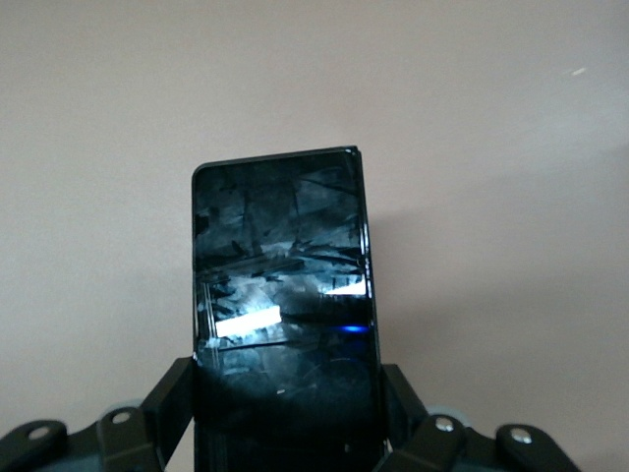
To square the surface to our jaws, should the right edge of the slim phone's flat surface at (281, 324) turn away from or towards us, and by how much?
Turn it away from us by 6°.
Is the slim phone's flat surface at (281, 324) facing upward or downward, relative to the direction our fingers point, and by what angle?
Up by 18°.
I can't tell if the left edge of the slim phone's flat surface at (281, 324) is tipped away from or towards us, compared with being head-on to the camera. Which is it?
Away.
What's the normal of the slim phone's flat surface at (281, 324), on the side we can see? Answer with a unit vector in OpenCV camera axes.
x=-0.11, y=-0.20, z=-0.97
